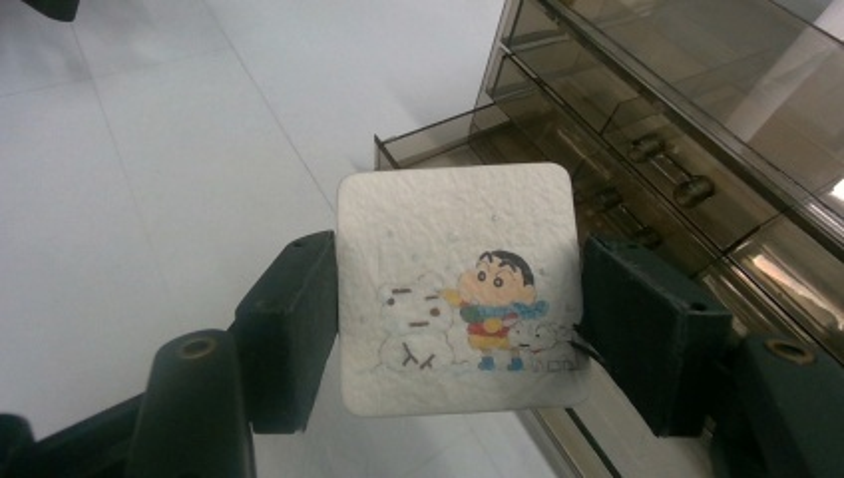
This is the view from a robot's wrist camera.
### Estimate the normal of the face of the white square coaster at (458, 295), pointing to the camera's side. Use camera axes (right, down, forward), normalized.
x=0.00, y=-0.17, z=-0.98

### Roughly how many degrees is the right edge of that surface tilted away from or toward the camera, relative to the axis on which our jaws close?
0 degrees

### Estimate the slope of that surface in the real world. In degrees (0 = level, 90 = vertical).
24 degrees

